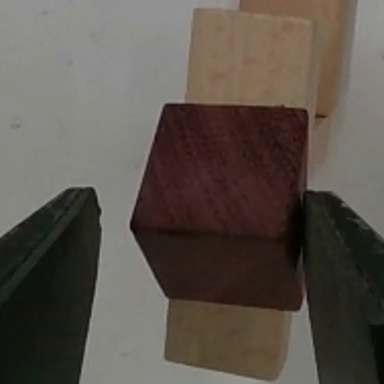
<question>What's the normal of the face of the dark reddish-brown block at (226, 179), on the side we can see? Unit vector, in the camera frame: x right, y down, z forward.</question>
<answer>x=-0.14, y=-0.47, z=-0.87</answer>
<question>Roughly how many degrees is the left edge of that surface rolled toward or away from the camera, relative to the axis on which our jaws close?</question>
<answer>5 degrees away</answer>
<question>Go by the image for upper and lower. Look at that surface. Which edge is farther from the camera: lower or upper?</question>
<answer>upper</answer>
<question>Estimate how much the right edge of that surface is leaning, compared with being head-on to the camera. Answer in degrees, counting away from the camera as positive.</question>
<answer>-7</answer>
